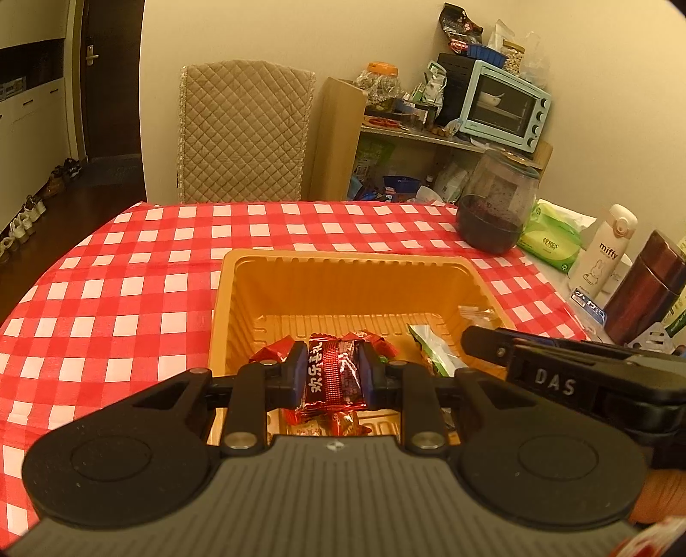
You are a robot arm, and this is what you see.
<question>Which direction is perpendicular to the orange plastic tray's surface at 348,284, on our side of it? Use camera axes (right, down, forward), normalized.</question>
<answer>x=0.21, y=0.42, z=-0.88</answer>
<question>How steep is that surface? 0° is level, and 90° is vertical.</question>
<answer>74°</answer>
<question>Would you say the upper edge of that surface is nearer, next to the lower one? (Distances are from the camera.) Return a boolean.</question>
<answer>true</answer>
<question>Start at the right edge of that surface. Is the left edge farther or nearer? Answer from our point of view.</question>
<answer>nearer</answer>
